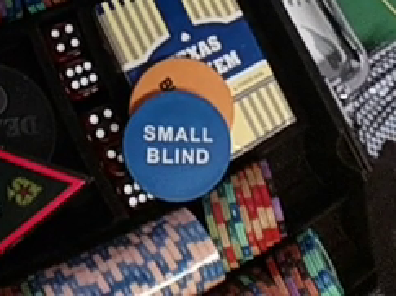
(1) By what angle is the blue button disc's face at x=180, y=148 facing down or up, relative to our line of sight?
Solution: 1 deg up
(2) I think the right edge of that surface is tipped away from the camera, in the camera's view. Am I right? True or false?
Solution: true
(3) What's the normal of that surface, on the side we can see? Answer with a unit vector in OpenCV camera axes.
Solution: x=0.35, y=-0.01, z=-0.94
